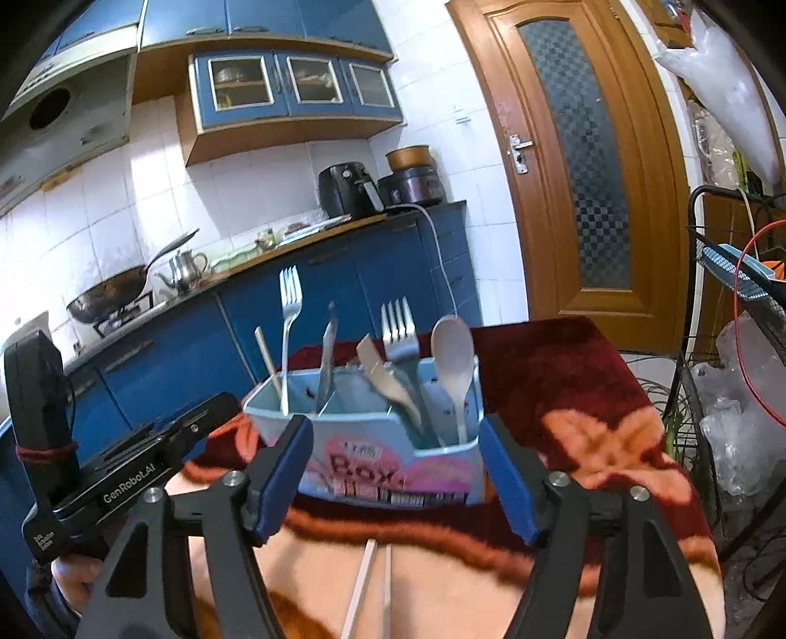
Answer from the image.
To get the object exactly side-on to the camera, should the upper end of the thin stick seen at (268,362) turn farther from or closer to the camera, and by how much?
turn it 7° closer to the camera
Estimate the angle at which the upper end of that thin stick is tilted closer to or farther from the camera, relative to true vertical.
26° farther
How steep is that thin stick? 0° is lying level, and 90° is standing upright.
63°
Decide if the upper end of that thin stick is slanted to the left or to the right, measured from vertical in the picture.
left
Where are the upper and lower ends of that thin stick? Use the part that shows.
(256,327) and (282,398)
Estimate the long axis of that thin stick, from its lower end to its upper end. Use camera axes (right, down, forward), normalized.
[-0.38, -0.92, 0.10]
